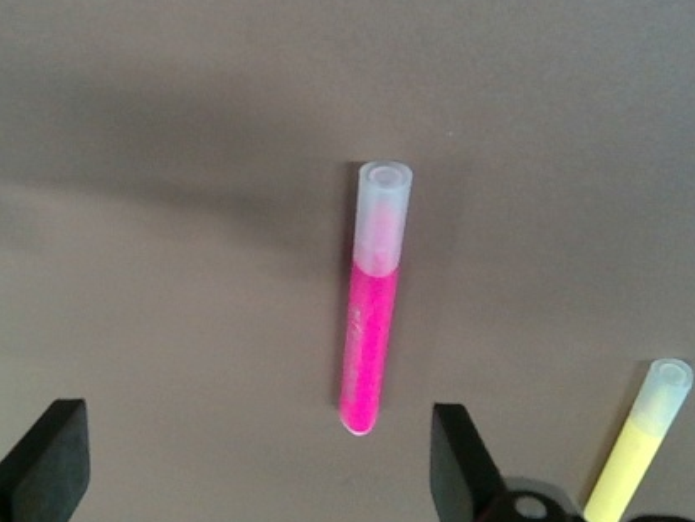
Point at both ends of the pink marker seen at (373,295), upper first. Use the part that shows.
(389,161) and (355,435)

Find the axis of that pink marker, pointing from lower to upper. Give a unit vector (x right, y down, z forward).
x=0.06, y=-0.73, z=-0.68

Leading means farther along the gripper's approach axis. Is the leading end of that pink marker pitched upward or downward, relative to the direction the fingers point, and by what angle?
downward by 57 degrees

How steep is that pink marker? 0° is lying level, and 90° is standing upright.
2 degrees

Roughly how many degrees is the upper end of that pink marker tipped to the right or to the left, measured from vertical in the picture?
to the right by 7 degrees

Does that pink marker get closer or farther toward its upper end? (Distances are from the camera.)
closer

